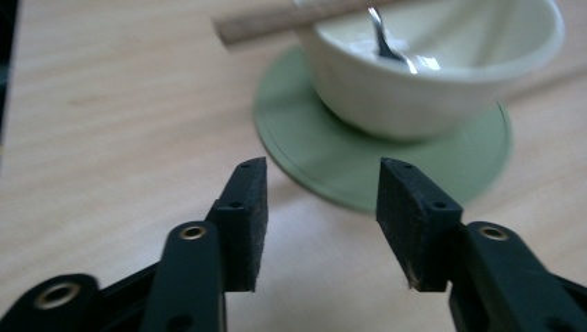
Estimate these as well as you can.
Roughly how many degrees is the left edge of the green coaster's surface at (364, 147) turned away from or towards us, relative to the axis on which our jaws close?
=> towards by 1 deg
